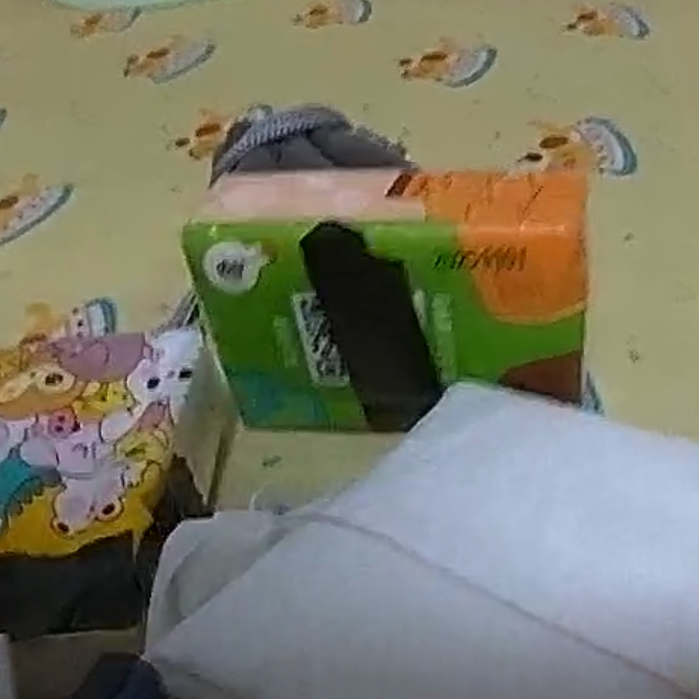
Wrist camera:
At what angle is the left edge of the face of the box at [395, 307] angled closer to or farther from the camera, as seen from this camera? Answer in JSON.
{"direction": "farther", "degrees": 16}
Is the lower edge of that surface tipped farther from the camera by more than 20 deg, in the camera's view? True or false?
True
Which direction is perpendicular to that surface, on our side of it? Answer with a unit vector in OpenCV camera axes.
[-0.25, 0.64, -0.73]
